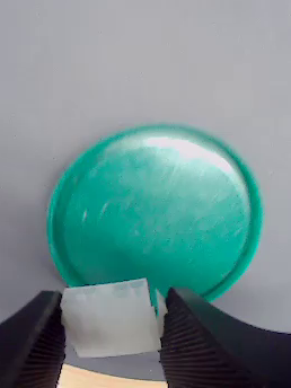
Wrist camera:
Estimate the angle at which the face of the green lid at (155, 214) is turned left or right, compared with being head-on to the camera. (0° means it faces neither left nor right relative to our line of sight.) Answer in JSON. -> {"direction": "right", "degrees": 4}
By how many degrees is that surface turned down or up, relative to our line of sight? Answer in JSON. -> {"direction": "down", "degrees": 15}
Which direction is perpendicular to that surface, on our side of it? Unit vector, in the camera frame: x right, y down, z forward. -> x=0.04, y=0.20, z=-0.98
